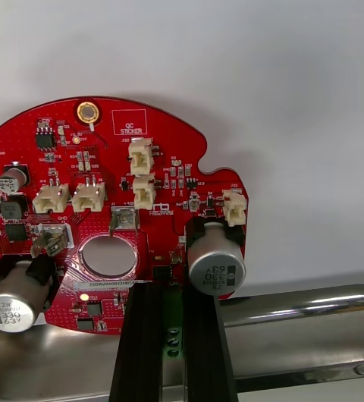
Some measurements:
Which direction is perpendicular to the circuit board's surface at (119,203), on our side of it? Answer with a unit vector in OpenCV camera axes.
[0.06, 0.50, -0.86]

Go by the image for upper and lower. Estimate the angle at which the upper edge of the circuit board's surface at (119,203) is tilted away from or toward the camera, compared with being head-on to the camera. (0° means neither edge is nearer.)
Toward the camera by 31 degrees.

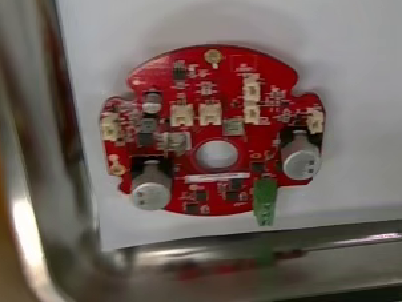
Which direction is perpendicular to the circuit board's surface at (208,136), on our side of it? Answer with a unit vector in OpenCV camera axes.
[0.01, 0.64, -0.77]

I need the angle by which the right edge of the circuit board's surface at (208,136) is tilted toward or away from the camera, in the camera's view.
Away from the camera by 2 degrees.

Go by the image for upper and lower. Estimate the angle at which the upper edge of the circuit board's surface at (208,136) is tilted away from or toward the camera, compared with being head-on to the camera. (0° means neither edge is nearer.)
Toward the camera by 38 degrees.

